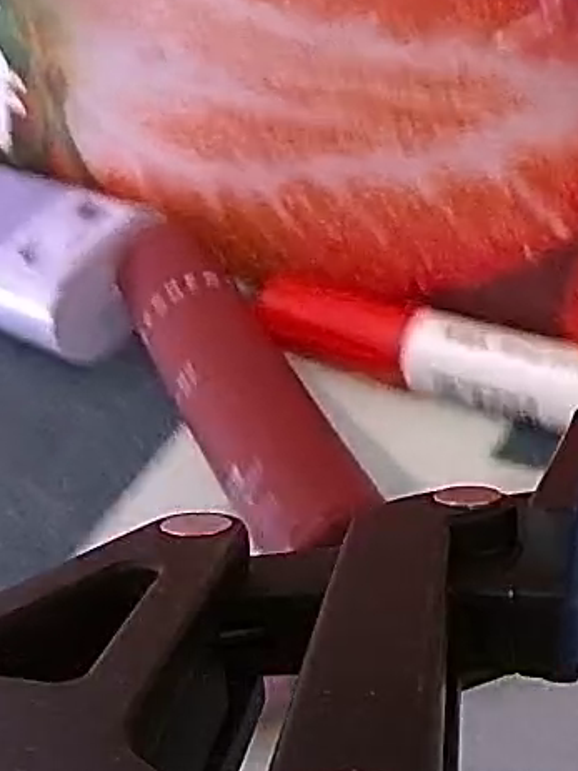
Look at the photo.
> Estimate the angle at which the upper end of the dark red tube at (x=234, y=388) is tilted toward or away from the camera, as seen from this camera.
50 degrees away from the camera
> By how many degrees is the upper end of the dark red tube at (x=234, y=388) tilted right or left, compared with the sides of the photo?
31 degrees left
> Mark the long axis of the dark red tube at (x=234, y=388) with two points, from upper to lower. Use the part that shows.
(x=144, y=231) and (x=330, y=542)
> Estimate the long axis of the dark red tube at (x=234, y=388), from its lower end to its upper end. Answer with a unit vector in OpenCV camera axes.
x=-0.38, y=-0.56, z=0.74
